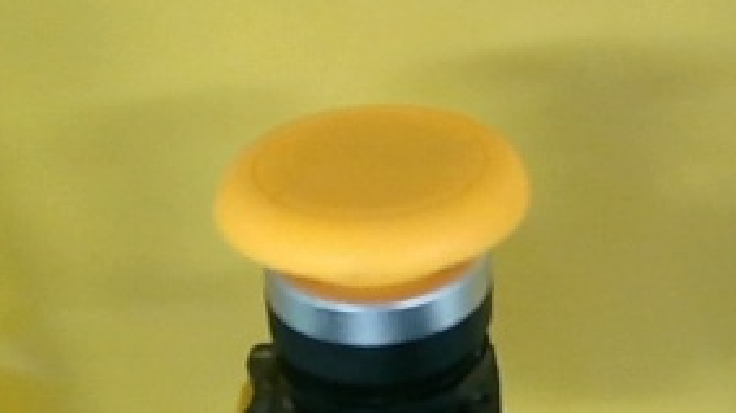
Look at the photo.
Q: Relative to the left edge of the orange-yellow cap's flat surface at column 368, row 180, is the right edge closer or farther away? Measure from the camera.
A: Closer
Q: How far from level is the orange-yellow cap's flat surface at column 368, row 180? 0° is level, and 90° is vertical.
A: 81 degrees
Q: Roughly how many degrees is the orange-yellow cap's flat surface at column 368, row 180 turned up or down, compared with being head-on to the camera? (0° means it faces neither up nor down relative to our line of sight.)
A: 56 degrees up
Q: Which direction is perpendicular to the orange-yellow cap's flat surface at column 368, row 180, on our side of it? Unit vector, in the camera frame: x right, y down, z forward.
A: [-0.11, -0.81, -0.57]
